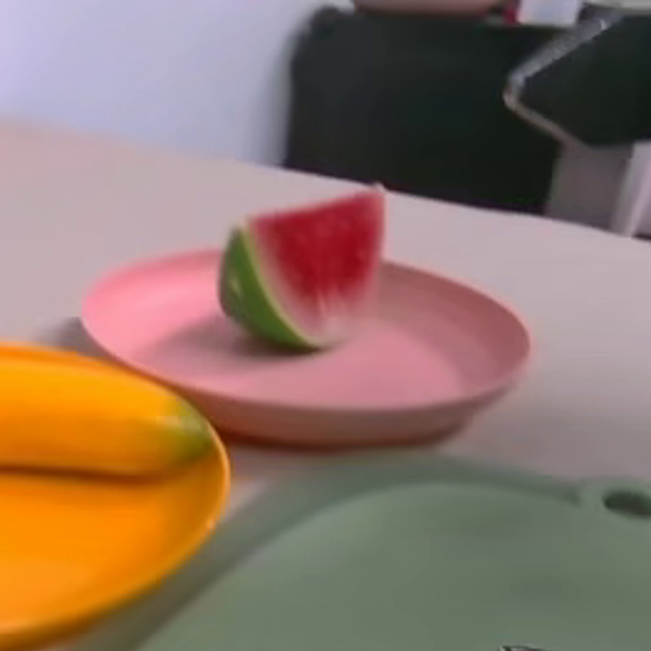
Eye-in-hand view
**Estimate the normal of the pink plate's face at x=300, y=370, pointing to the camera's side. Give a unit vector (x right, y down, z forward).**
x=0.15, y=-0.92, z=-0.35

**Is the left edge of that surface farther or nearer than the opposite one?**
nearer

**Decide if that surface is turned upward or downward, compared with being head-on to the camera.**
up

